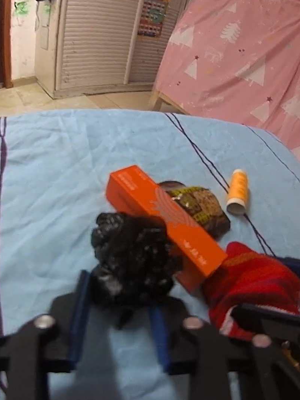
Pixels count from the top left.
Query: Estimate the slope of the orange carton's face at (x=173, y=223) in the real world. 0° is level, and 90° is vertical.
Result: 2 deg
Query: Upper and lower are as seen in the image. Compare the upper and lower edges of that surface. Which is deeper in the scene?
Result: the upper edge
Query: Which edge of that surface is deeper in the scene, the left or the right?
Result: the right edge
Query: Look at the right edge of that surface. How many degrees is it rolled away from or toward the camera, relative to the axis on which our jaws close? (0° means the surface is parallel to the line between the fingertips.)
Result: 7 deg away from the camera
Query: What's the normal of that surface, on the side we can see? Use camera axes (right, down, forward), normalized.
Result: [0.25, -0.66, -0.71]
